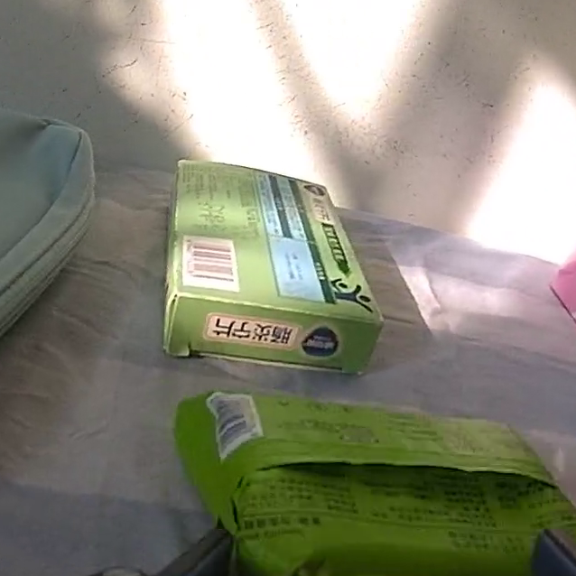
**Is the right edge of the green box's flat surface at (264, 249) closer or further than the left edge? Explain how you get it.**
Normal (right, down, forward): [0.26, -0.82, -0.51]
Result: Further

